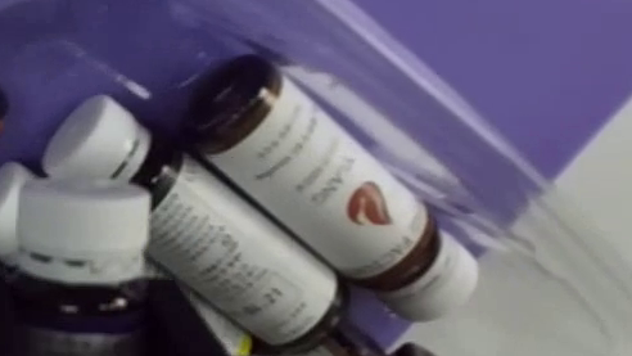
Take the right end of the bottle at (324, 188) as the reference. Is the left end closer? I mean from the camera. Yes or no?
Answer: yes
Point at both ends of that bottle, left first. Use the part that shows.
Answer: (206, 77) and (453, 310)
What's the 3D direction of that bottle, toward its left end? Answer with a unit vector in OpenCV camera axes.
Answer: (-0.59, -0.61, -0.54)
